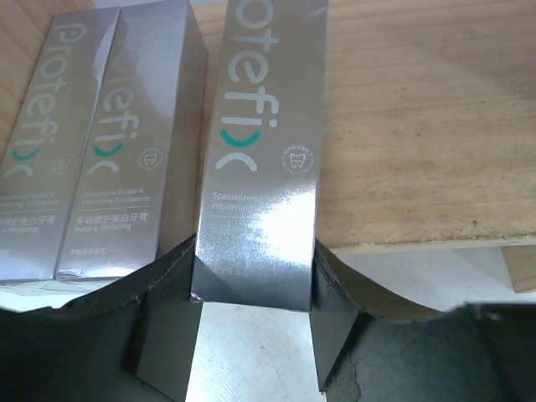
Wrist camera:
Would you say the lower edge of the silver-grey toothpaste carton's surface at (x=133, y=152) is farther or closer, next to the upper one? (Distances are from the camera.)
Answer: closer
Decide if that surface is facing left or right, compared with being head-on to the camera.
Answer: left
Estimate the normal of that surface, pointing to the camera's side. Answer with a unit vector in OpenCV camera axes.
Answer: [-0.08, -0.41, -0.91]
